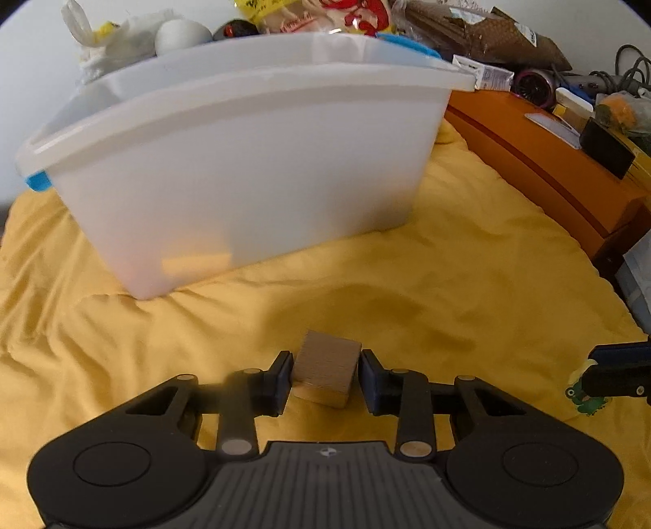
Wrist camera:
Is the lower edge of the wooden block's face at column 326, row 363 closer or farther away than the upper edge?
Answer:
closer
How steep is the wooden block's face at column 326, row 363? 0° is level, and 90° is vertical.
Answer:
3°
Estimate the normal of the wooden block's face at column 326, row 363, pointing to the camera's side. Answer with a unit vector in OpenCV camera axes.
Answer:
[-0.01, -0.68, -0.73]
